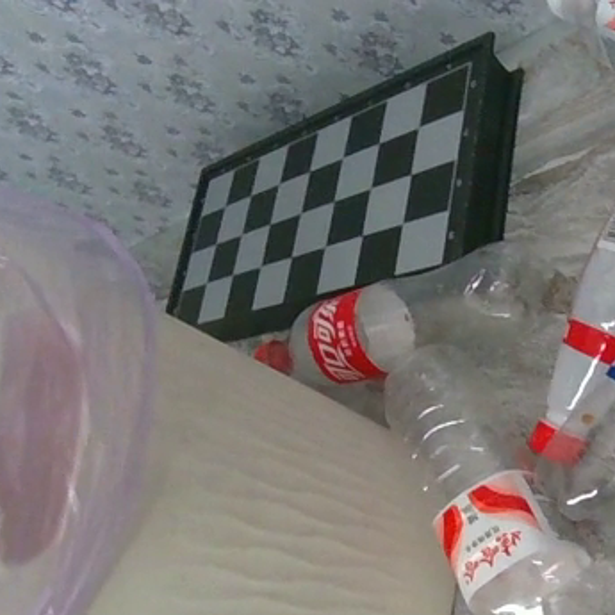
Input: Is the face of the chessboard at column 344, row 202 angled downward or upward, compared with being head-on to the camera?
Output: up
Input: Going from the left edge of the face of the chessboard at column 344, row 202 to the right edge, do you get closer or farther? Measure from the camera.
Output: closer
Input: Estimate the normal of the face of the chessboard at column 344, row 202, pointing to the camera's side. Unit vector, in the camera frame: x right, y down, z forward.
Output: [-0.73, -0.38, -0.57]
